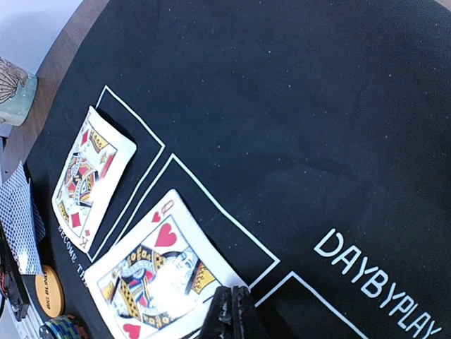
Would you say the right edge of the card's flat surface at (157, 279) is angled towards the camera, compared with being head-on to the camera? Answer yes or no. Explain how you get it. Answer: Normal (right, down, forward): x=-0.42, y=-0.15, z=-0.90
Result: yes
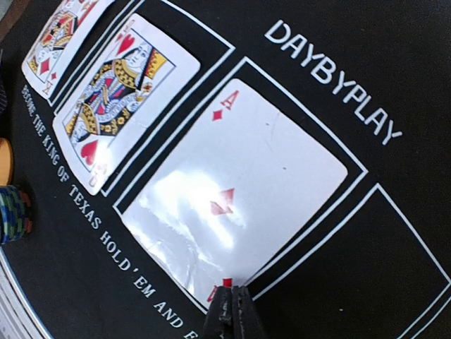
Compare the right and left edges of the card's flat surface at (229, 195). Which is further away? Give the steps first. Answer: Normal (right, down, forward): x=-0.23, y=-0.01, z=-0.97
Result: left
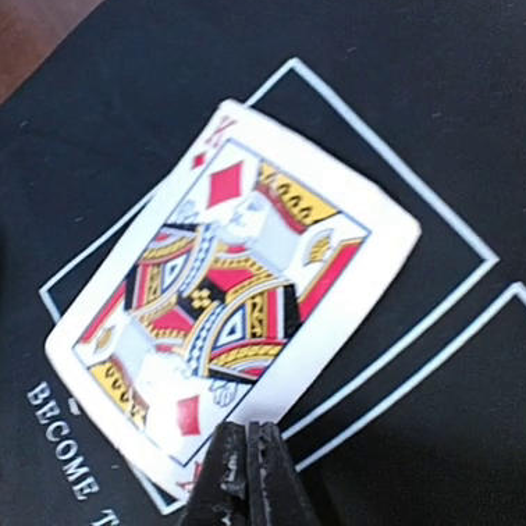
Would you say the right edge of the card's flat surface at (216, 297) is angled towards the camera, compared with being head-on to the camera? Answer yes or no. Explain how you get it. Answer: Normal (right, down, forward): x=-0.28, y=-0.16, z=-0.94
Result: yes
